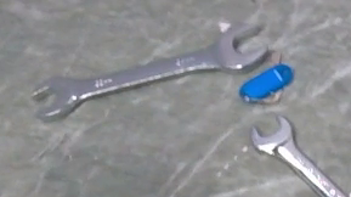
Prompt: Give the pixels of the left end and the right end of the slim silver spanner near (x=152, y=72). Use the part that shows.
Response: (x=31, y=103) and (x=266, y=43)

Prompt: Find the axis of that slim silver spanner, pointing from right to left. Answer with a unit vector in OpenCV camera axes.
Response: [-0.92, 0.25, 0.31]

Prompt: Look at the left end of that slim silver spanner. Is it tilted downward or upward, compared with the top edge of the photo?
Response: Down

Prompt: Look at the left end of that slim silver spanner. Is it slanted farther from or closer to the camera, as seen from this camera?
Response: Farther

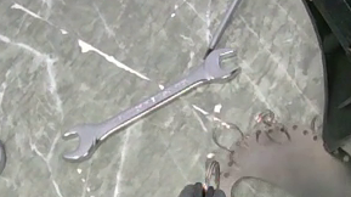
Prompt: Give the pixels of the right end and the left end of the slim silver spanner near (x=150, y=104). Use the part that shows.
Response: (x=237, y=56) and (x=61, y=153)

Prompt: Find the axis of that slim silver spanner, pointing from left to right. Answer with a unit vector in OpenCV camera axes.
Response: [0.87, -0.48, -0.05]

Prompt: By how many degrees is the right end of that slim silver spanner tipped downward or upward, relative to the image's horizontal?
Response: Up by 29°

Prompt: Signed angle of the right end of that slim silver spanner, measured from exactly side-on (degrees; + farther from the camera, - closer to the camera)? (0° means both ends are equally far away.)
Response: -6

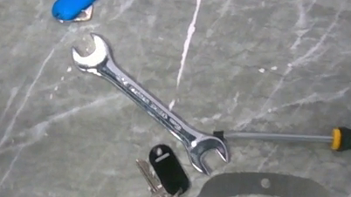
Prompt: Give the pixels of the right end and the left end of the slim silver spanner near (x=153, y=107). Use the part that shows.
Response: (x=223, y=166) and (x=77, y=42)

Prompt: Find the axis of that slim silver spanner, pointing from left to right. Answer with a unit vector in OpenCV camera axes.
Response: [0.75, 0.61, -0.25]

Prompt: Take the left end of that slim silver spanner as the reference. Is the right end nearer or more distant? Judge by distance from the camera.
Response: Nearer

